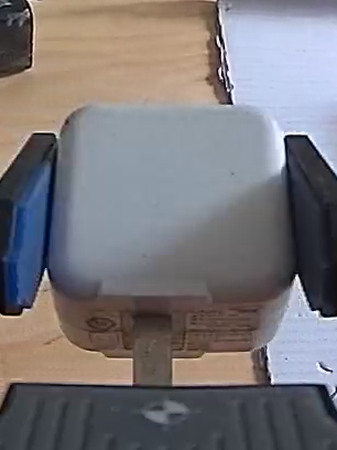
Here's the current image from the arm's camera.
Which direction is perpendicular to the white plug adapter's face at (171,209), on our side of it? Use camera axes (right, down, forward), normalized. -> x=0.01, y=-0.52, z=-0.85
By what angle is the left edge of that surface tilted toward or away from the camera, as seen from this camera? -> 1 degree toward the camera
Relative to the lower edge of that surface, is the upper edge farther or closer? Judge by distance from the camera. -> farther
